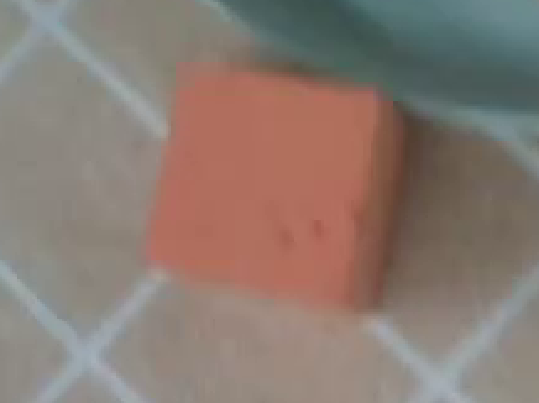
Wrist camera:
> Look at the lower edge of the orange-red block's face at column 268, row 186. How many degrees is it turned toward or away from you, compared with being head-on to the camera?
toward me by 5°
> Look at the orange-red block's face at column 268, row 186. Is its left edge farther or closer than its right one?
farther
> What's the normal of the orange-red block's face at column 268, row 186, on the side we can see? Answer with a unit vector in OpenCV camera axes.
x=-0.17, y=-0.09, z=-0.98
